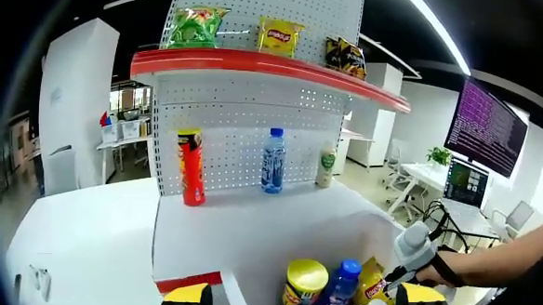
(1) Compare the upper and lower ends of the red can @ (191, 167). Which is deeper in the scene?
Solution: lower
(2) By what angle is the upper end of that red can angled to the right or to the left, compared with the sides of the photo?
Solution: 4° left
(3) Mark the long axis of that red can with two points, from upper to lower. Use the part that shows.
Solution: (189, 129) and (195, 205)
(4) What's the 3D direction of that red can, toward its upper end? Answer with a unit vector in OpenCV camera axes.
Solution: (0.07, -0.96, -0.26)
